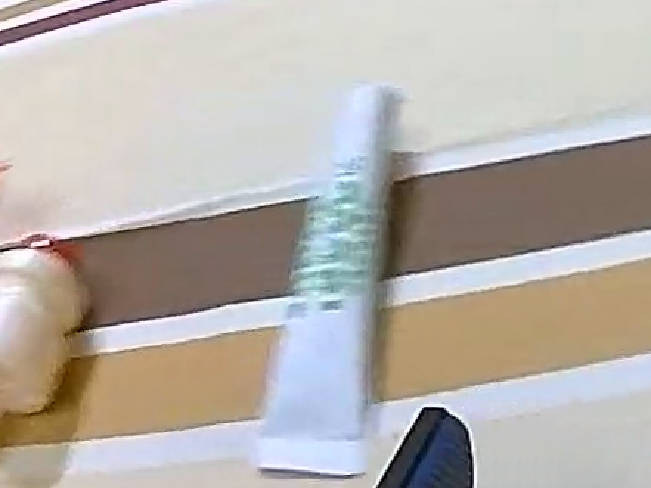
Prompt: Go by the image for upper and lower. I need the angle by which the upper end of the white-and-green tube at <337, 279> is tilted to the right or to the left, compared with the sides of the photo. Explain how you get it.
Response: Ends: upper <371, 81>; lower <316, 479>
Result: 8° right

